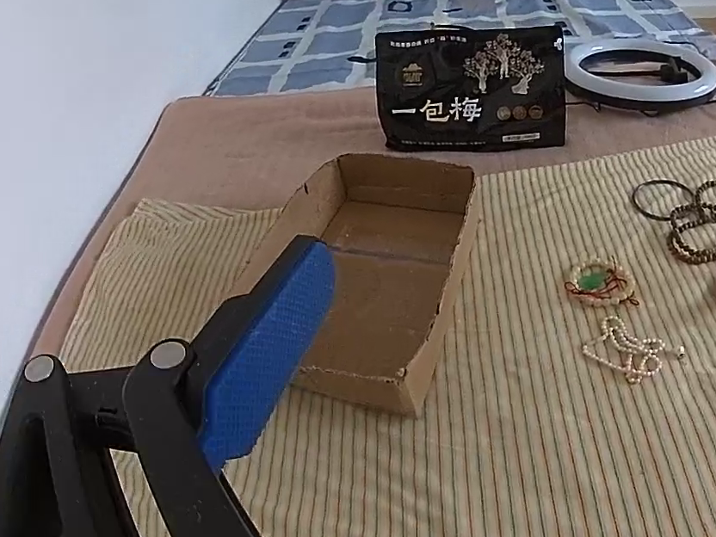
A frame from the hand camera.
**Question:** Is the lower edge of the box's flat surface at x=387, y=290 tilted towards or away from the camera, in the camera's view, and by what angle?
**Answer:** 42 deg towards

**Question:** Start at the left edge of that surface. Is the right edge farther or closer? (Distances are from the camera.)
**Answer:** closer

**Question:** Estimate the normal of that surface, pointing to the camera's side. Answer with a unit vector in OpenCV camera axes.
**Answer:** (-0.20, -0.69, -0.70)

